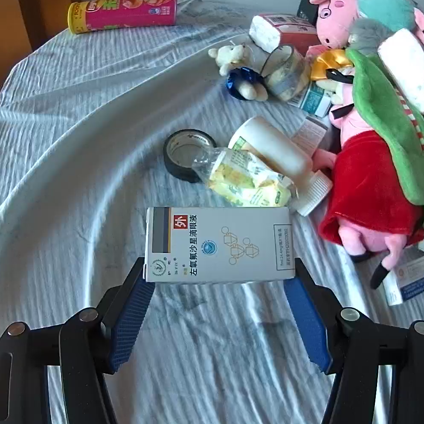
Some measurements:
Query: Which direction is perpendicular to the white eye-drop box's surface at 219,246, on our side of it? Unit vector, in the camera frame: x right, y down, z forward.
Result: (0.06, -0.31, -0.95)
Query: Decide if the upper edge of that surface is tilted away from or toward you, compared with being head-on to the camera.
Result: Away from me.
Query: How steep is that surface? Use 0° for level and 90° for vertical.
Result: 8°.
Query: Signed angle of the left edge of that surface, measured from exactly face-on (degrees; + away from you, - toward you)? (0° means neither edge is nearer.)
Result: -5
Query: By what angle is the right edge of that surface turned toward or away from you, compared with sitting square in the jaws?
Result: Away from me by 4°.
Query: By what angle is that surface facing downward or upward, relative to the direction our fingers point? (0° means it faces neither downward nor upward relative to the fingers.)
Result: Upward by 37°.
